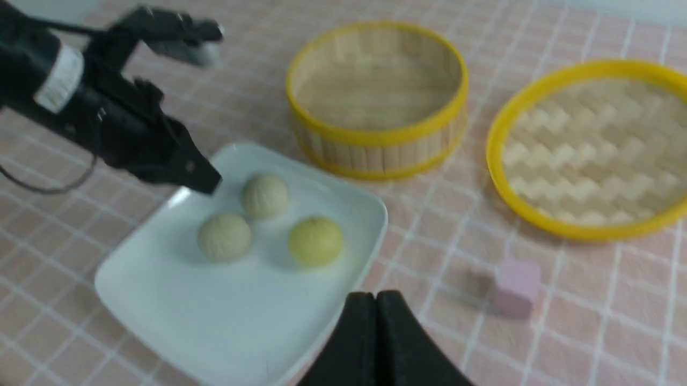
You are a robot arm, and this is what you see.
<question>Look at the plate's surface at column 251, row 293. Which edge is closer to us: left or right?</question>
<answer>Right.</answer>
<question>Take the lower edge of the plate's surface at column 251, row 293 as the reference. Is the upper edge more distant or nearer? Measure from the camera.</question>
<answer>More distant.</answer>
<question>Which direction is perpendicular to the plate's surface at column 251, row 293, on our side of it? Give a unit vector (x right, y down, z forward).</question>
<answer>[-0.12, -0.66, -0.74]</answer>
